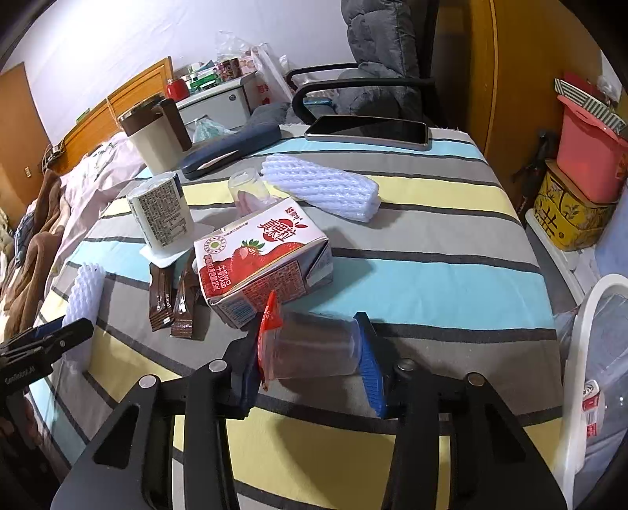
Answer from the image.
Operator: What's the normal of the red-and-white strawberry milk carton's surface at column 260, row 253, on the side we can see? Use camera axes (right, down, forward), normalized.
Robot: x=-0.21, y=-0.63, z=-0.75
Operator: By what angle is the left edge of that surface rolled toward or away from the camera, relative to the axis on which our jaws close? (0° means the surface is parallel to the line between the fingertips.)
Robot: 13° away from the camera
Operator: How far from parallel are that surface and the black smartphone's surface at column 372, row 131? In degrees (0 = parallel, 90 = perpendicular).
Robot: 4°
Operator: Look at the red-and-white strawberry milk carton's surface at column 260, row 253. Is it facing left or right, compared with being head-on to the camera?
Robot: left
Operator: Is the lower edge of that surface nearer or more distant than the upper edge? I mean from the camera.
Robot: nearer
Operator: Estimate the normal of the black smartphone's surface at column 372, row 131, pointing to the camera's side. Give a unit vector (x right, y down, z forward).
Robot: x=-0.17, y=-0.60, z=-0.78
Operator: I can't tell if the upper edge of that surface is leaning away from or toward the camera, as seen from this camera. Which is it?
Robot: away from the camera
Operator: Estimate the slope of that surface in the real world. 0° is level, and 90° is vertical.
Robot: 3°
